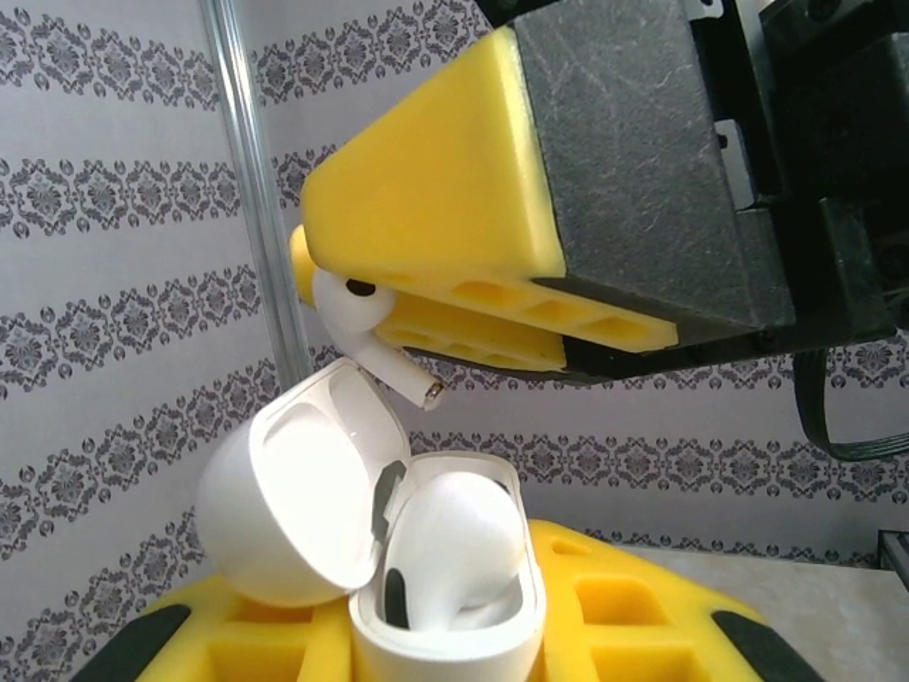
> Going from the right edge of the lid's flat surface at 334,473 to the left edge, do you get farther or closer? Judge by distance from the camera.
Closer
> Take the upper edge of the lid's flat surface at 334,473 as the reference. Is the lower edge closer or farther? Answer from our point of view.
Closer
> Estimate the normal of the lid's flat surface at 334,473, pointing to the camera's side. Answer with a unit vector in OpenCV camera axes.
x=0.80, y=-0.58, z=-0.17
